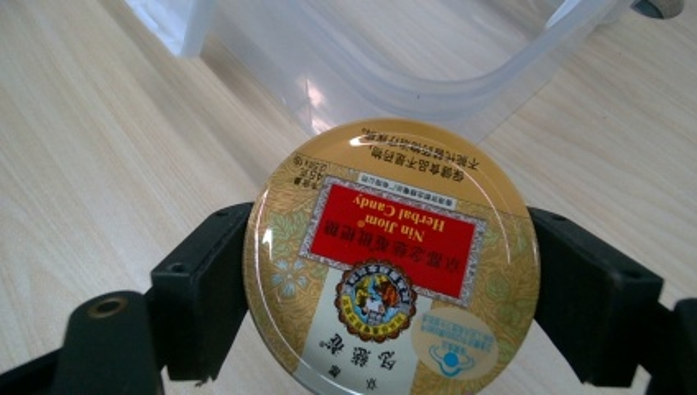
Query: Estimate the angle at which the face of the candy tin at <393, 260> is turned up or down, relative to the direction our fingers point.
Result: up by 29°
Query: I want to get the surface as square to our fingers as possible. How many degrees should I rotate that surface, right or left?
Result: turn it right by 1°
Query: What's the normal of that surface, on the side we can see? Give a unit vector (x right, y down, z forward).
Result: [-0.01, -0.20, -0.98]
